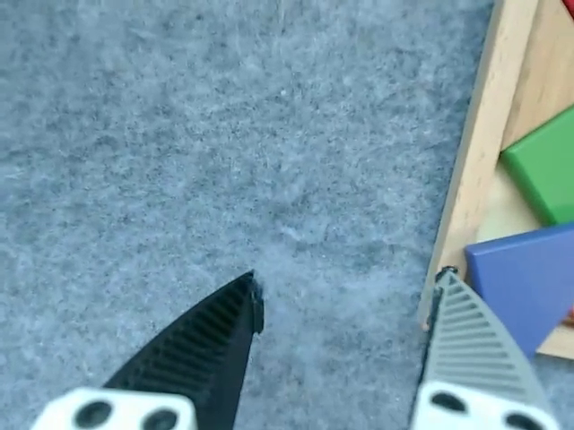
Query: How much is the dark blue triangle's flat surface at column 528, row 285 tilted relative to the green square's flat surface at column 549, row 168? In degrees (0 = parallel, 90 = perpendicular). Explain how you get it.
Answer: Normal (right, down, forward): x=-0.12, y=0.16, z=-0.98
Other normal: x=-0.09, y=0.17, z=-0.98
Result: 2°
